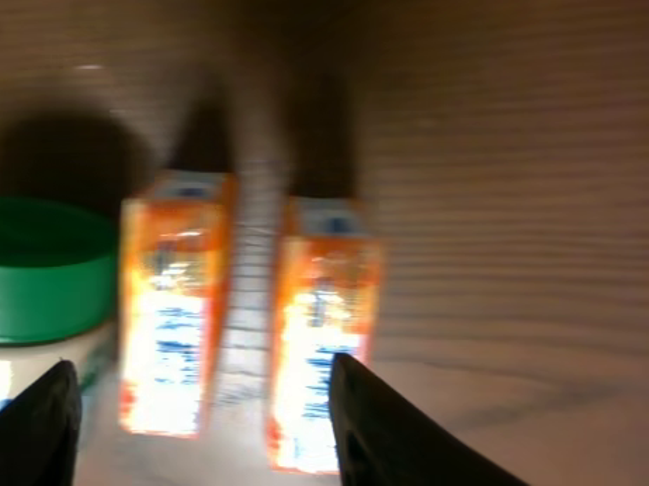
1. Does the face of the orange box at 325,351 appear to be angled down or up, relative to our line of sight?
down
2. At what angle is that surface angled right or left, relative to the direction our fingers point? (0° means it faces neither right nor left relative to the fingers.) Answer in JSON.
{"direction": "left", "degrees": 5}
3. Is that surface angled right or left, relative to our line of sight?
right
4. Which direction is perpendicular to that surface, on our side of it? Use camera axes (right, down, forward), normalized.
(0.17, 0.27, -0.95)
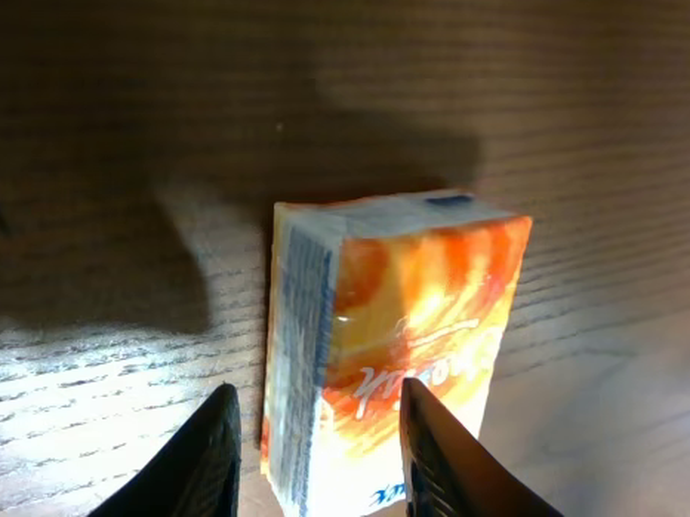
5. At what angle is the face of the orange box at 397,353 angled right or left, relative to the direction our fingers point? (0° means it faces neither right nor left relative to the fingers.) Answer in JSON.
{"direction": "right", "degrees": 27}
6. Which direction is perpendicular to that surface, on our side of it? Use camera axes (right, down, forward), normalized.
(0.50, 0.36, -0.79)
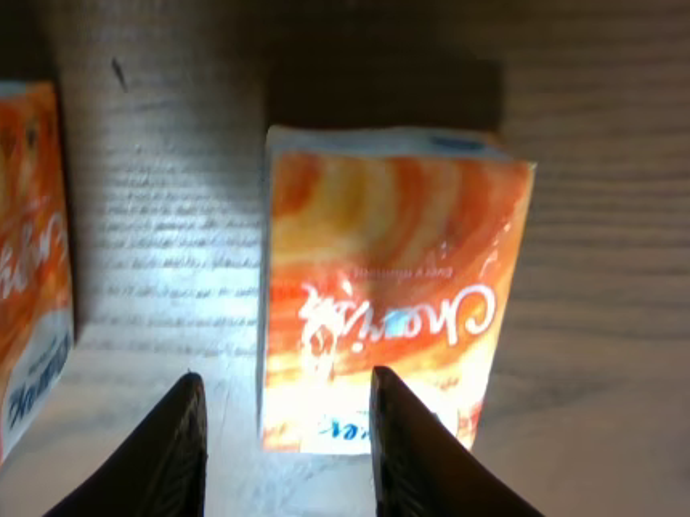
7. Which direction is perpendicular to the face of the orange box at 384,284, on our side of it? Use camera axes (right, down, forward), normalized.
(0.13, 0.38, -0.91)
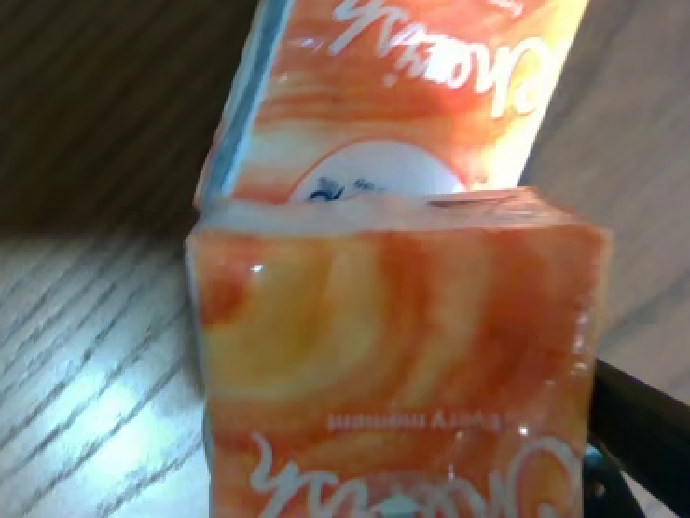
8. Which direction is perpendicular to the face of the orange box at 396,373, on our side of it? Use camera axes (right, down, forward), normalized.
(0.17, 0.25, -0.95)
